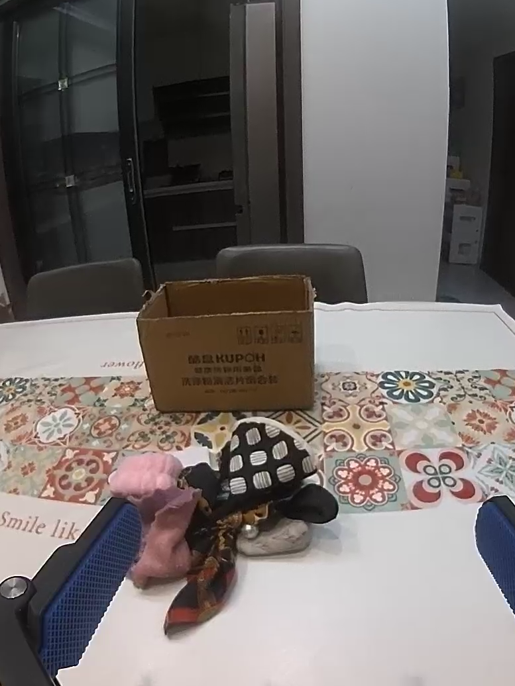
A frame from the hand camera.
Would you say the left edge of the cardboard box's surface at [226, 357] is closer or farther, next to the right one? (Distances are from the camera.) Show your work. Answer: Normal (right, down, forward): [-0.08, 0.48, -0.87]
Result: Farther.
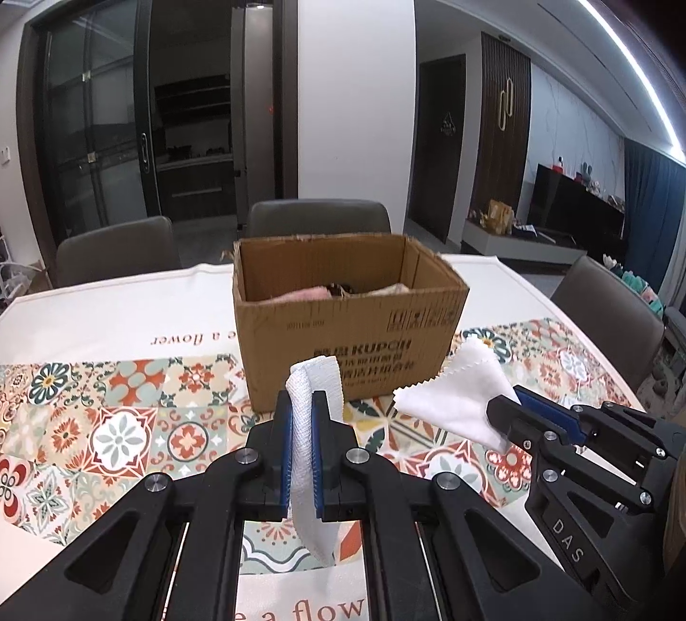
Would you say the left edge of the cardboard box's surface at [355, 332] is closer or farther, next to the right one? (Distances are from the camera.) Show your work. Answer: Normal (right, down, forward): [0.26, 0.57, -0.78]
Result: Closer.
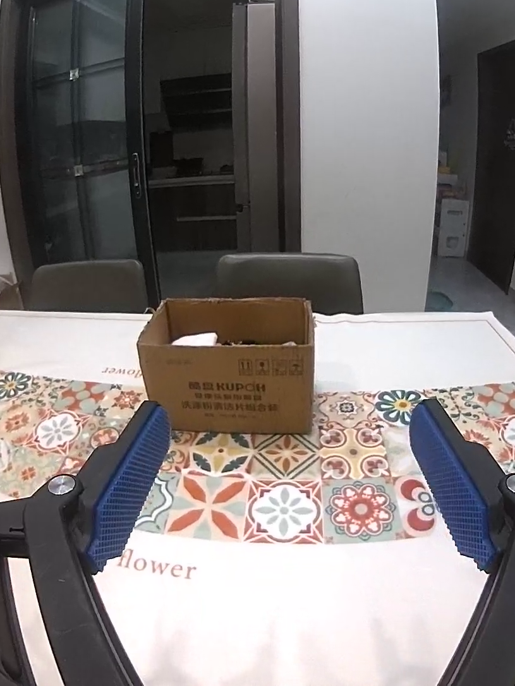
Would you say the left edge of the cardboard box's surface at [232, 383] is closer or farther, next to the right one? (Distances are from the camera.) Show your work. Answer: Normal (right, down, forward): [-0.09, 0.51, -0.85]
Result: Farther.
